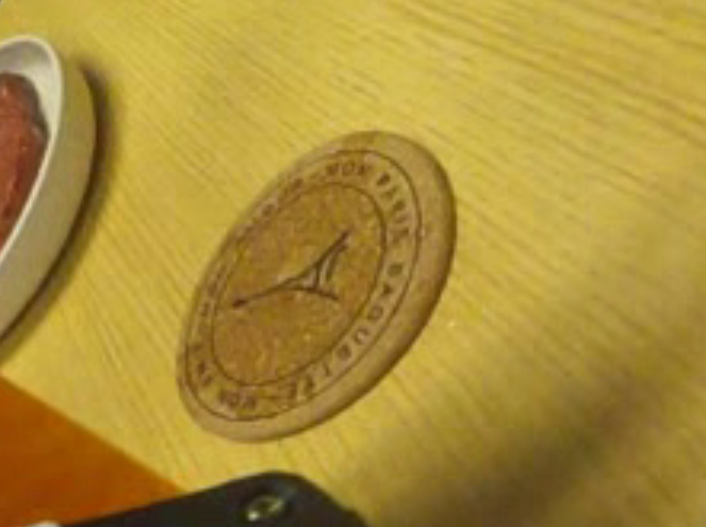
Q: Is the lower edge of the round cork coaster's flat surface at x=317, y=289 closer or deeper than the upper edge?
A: closer
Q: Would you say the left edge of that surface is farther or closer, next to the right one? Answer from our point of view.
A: farther
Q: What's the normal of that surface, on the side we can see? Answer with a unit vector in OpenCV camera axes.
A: [-0.72, -0.34, -0.61]
